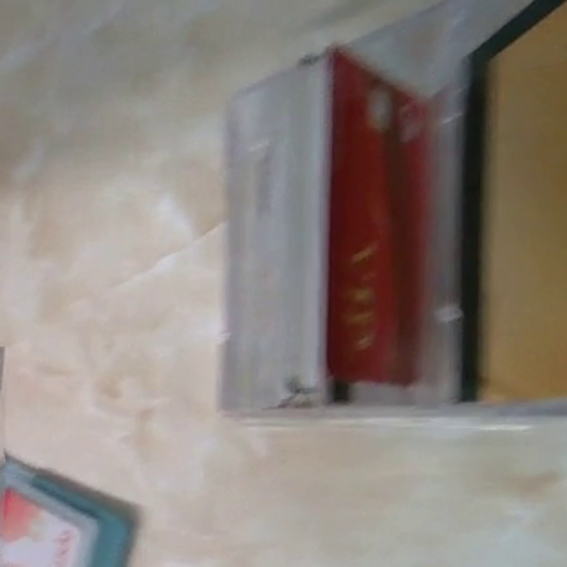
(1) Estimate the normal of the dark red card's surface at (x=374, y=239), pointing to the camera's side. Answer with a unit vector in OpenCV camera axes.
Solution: (0.72, -0.17, -0.68)
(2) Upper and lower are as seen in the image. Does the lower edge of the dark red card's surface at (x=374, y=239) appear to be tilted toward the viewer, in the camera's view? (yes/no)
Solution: yes
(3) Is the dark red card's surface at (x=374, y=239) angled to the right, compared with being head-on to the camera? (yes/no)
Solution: yes
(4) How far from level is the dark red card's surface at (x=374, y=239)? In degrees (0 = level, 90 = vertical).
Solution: 68°
